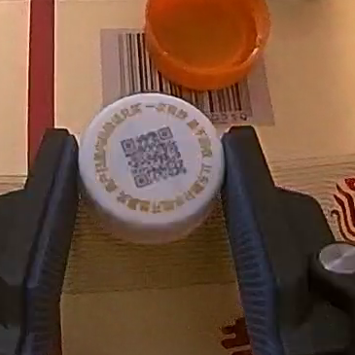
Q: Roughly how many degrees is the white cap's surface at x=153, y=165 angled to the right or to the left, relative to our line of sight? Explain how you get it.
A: Normal (right, down, forward): (0.11, -0.27, -0.96)
Result: To the right by 5°.
